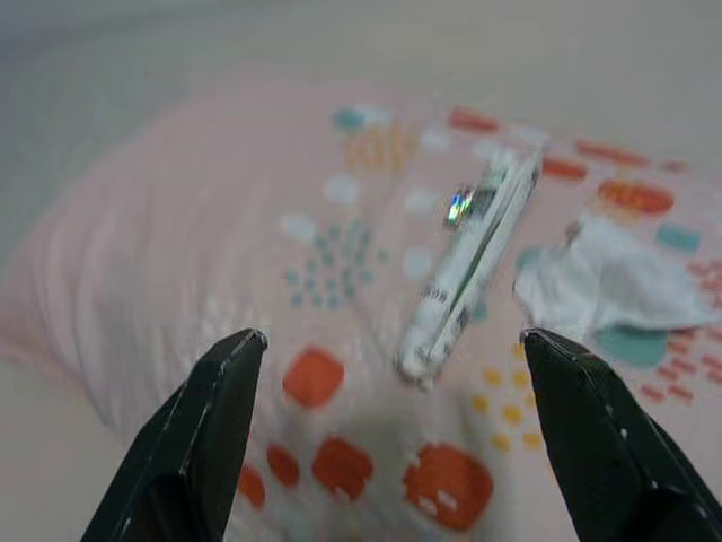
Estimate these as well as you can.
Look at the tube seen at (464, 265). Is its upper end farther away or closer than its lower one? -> farther away
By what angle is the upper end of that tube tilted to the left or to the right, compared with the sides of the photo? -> right by 26 degrees
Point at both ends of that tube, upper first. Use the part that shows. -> (522, 144) and (409, 380)
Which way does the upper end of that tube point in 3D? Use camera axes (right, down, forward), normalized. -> (0.46, -0.73, 0.50)
